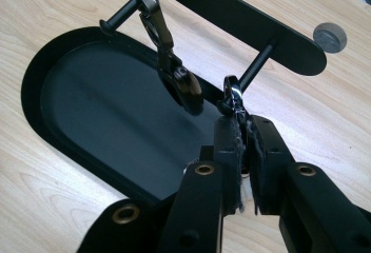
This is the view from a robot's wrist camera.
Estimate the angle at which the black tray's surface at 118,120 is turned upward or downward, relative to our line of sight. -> 14° up
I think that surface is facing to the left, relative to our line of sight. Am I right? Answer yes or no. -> Yes
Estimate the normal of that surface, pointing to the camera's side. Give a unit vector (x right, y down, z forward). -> [-0.11, -0.20, -0.97]
